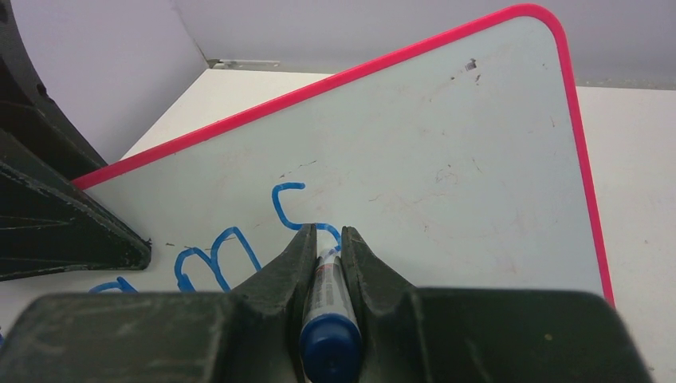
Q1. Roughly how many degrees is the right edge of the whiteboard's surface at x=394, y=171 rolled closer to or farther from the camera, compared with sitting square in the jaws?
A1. Farther from the camera by 1°.

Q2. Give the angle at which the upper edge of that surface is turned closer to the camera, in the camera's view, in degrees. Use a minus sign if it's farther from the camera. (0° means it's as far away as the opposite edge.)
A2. 9

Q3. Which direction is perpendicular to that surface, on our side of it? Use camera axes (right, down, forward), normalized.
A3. (0.04, 0.21, -0.98)

